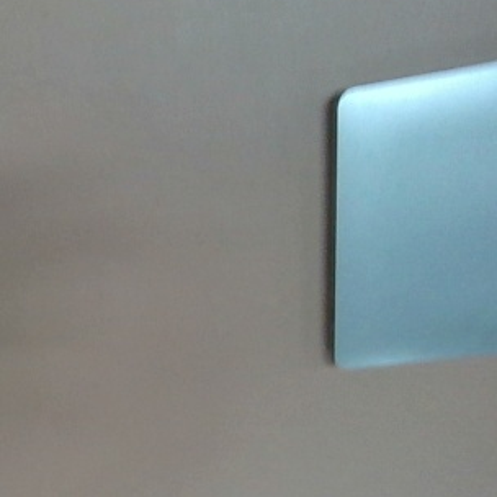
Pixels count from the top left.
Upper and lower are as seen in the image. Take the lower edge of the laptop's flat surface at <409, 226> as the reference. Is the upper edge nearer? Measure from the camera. yes
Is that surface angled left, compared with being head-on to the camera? no
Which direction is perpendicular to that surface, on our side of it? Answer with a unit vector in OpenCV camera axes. [0.26, 0.27, -0.93]
